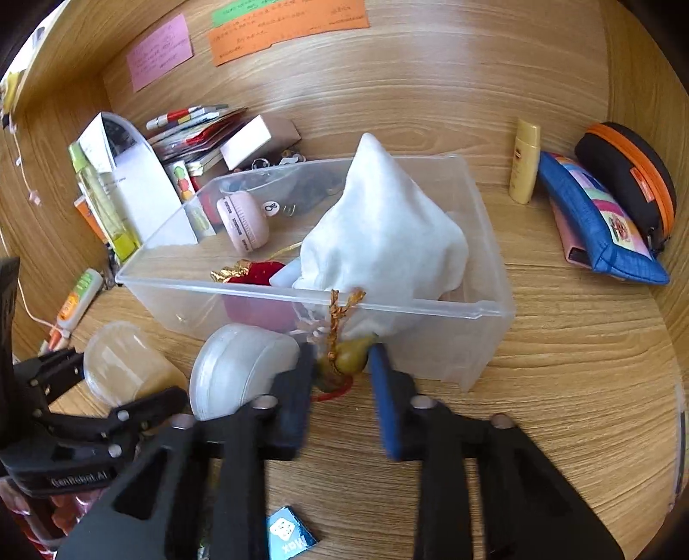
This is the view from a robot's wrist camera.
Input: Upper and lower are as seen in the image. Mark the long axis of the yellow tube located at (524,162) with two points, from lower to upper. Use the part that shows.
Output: (518,203) and (528,120)
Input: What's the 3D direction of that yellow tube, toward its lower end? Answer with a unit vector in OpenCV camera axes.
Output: (0.17, 0.70, 0.70)
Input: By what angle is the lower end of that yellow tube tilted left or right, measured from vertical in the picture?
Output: left by 7 degrees
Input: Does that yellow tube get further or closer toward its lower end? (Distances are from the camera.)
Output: further
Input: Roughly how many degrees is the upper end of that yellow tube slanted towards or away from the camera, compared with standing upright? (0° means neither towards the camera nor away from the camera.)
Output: towards the camera by 1 degree
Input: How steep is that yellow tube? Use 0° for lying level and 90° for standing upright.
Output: 89 degrees
